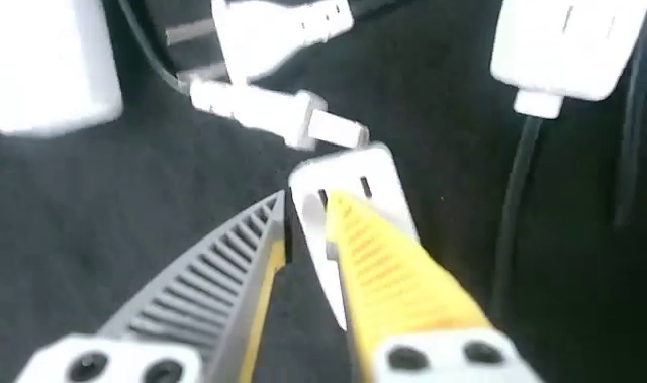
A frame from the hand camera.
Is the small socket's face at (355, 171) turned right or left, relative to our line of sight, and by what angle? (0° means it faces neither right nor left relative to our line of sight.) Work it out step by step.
Normal (right, down, forward): (-0.11, 0.21, -0.97)
Result: left by 2 deg
